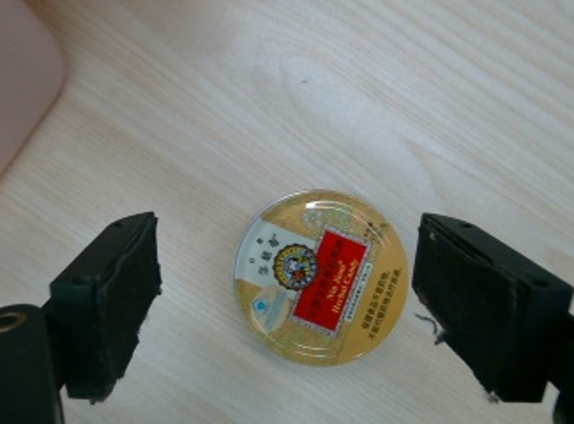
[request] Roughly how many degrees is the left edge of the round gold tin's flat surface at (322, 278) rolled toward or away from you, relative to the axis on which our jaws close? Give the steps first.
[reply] Normal (right, down, forward): (0.13, -0.04, -0.99)
Line between the fingertips: (1.00, 0.01, 0.10)
Result: toward by 2°
